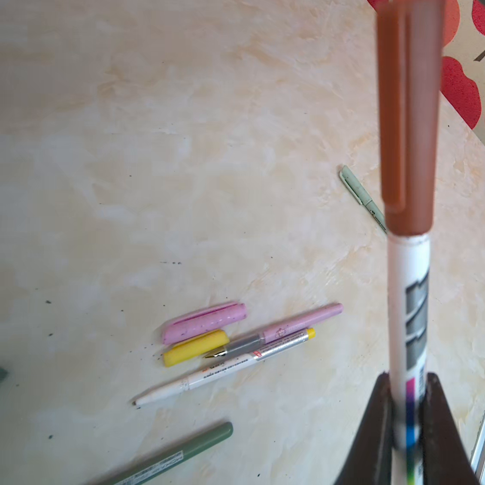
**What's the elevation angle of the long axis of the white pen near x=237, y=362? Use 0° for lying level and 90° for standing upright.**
1 deg

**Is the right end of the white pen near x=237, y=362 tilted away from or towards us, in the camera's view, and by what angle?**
7 deg away

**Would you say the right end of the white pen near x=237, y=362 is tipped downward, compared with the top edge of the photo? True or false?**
false

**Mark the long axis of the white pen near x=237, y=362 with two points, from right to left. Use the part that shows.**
x=314, y=331 and x=133, y=405

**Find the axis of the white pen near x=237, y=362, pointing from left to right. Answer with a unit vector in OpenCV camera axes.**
x=0.97, y=-0.16, z=0.18

